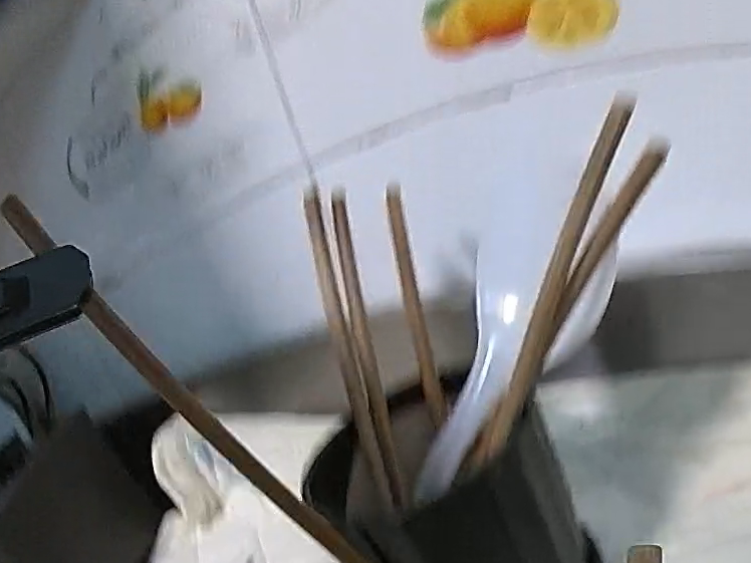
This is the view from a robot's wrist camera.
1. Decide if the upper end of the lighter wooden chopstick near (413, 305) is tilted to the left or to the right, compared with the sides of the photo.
left
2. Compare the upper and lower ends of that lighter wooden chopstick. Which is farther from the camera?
upper
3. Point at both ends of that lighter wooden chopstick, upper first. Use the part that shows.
(390, 184) and (441, 425)
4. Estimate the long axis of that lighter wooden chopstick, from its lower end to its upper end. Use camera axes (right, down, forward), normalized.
(-0.19, -0.86, 0.47)
